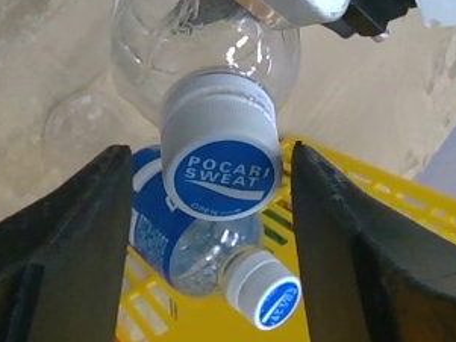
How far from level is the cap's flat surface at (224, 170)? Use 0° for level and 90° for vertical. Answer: 30 deg.
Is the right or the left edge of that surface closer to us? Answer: Left.
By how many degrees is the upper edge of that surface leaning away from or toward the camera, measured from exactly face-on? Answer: Toward by 35 deg.
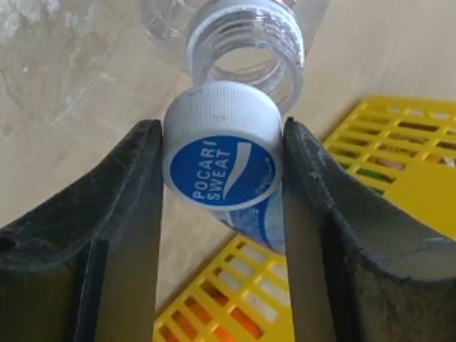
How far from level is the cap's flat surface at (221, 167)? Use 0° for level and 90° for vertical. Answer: 39 deg.
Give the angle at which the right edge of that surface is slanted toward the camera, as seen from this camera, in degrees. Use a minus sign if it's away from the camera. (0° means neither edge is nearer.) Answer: 0
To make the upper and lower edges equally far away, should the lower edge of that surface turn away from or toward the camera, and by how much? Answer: Turn it toward the camera by 42 deg.
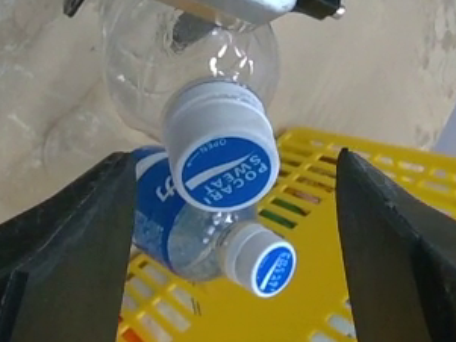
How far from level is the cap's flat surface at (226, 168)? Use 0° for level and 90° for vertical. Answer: 27 deg.
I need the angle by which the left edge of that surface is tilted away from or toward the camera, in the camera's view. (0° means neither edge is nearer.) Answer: Toward by 14 deg.
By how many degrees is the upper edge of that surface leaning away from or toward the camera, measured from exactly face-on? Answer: Toward by 32 deg.
